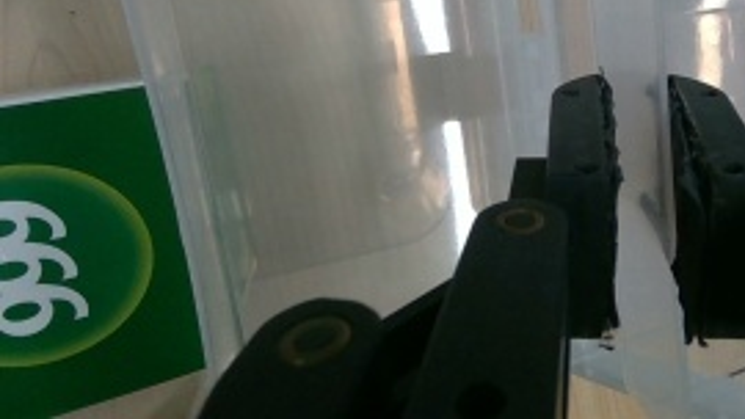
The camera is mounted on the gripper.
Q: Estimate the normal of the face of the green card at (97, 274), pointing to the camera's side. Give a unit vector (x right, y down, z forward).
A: (0.10, 0.29, -0.95)
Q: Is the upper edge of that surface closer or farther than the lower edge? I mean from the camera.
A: closer
